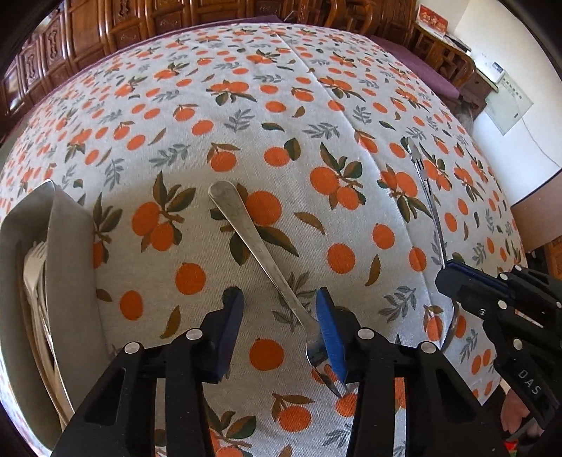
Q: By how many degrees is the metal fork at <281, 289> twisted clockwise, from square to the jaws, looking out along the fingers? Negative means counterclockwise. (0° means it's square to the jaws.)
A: -34
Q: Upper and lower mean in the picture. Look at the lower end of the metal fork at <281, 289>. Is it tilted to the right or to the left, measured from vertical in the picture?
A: To the right
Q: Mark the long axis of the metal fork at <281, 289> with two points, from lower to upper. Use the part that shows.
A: <346, 394> and <220, 179>
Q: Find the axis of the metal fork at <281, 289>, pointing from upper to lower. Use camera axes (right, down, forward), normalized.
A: (0.50, 0.82, -0.27)
